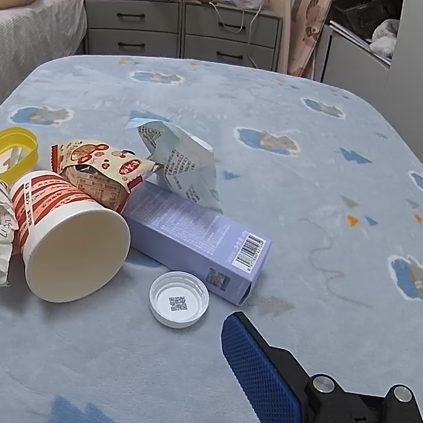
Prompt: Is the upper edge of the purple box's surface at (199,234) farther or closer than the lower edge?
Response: farther

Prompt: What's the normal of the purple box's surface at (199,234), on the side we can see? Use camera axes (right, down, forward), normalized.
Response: (0.19, -0.71, -0.67)

